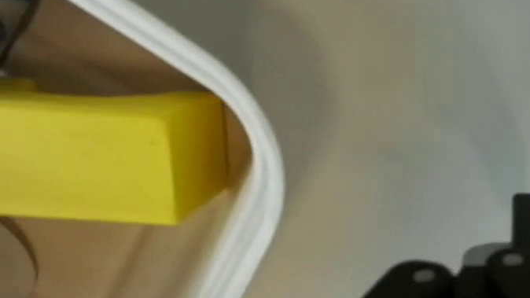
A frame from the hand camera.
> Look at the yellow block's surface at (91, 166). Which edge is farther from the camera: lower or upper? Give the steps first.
Normal (right, down, forward): x=-0.34, y=0.29, z=-0.90
Result: lower
